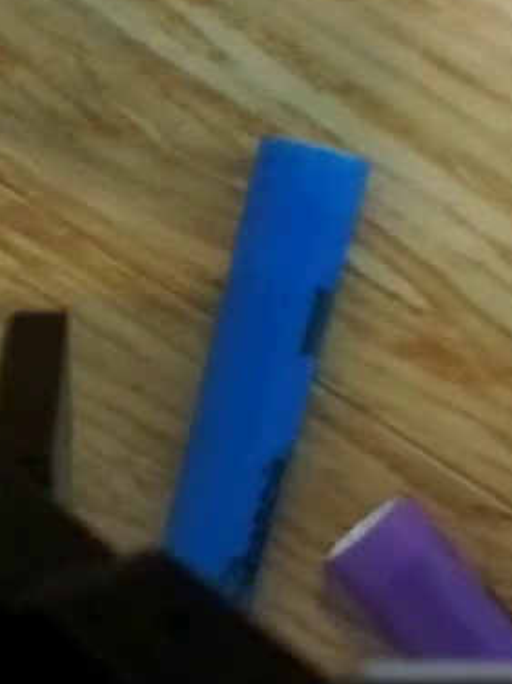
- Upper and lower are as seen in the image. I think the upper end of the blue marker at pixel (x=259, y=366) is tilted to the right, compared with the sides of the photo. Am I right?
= yes
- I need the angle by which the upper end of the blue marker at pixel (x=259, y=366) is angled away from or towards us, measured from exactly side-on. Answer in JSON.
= {"direction": "towards", "degrees": 10}
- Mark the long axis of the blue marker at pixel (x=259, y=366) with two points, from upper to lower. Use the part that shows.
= (x=311, y=144) and (x=206, y=593)
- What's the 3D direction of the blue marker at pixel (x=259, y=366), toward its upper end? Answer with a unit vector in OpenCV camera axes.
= [0.23, -0.96, -0.16]
